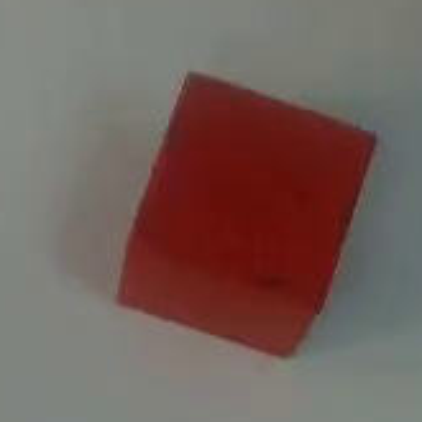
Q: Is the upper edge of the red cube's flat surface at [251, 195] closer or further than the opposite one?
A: further
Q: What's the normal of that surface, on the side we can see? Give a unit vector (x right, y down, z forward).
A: [0.09, -0.36, -0.93]
